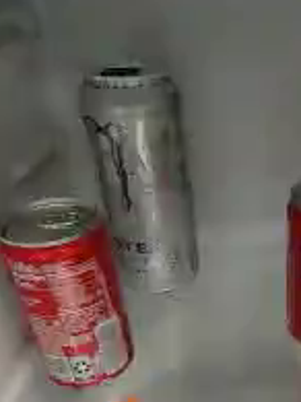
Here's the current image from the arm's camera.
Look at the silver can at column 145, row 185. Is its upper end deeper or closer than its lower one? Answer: Closer
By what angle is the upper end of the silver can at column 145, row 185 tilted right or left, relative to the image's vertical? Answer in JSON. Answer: {"direction": "left", "degrees": 11}
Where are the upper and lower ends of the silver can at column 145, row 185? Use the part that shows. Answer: column 122, row 66 and column 165, row 291
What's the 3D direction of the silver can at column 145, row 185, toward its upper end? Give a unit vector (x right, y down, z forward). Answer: (-0.14, -0.90, -0.42)
